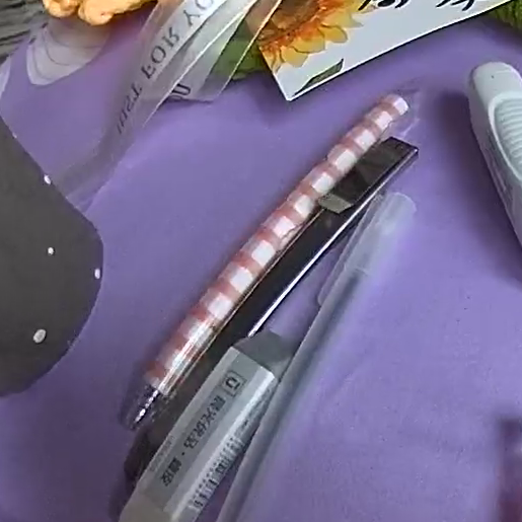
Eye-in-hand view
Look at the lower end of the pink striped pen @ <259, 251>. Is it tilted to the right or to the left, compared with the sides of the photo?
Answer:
to the left
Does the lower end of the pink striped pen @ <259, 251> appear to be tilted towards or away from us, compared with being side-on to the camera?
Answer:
towards us
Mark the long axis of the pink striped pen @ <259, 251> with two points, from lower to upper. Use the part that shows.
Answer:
<130, 428> and <409, 90>
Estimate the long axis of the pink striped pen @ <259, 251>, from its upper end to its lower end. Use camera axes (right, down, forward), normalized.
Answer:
[-0.61, 0.75, -0.26]
